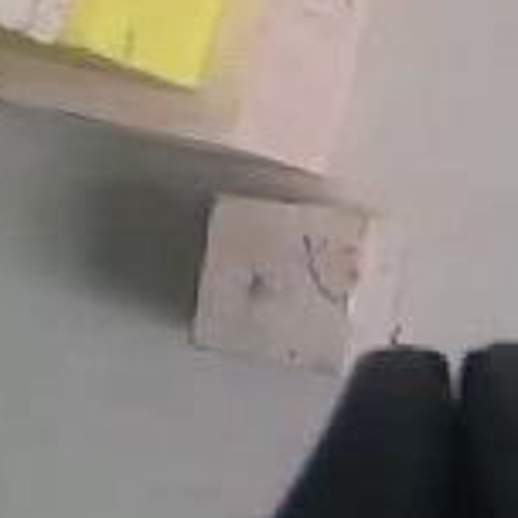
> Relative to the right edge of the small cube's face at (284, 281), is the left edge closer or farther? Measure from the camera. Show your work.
Normal (right, down, forward): x=-0.40, y=-0.02, z=-0.92
Result: farther
